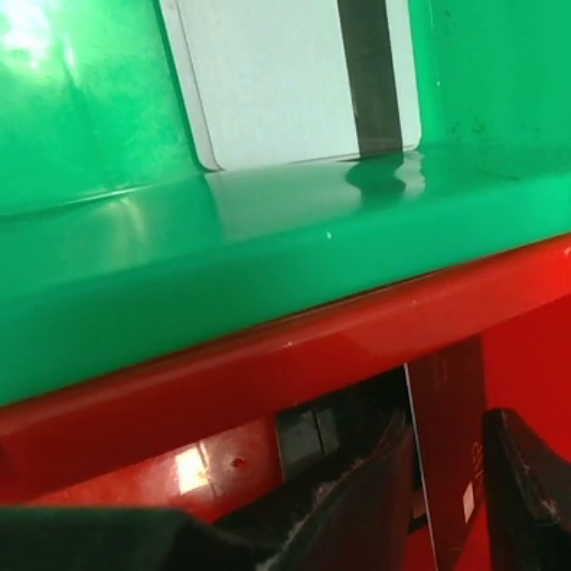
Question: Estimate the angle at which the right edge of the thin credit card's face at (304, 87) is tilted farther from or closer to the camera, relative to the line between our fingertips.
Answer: 34 deg farther.

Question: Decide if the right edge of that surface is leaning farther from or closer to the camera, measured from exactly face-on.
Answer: Farther.

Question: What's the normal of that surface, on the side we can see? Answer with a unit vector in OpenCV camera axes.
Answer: x=0.31, y=0.24, z=-0.92

